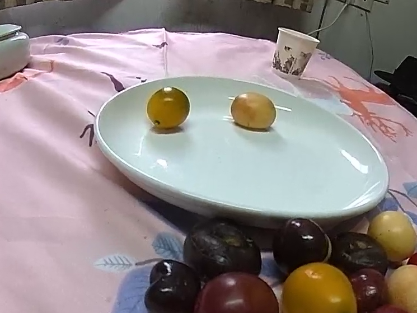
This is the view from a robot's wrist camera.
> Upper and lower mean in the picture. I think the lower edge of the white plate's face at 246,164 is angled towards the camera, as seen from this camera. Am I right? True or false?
true
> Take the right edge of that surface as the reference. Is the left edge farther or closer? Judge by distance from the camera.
closer
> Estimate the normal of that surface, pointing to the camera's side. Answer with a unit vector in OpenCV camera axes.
[0.14, -0.85, -0.50]
